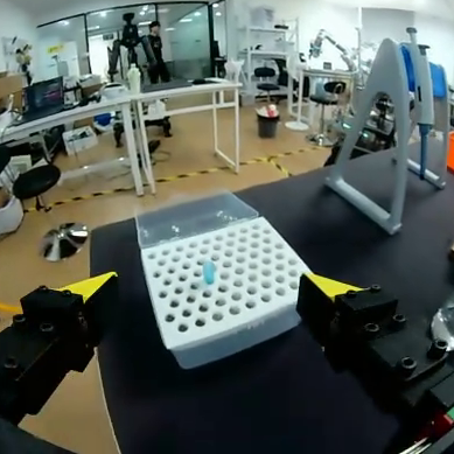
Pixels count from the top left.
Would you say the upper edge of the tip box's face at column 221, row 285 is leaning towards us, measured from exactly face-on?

no

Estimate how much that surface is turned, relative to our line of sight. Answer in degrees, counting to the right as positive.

1

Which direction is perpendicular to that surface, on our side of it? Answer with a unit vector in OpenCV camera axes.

(0.02, -0.77, -0.64)

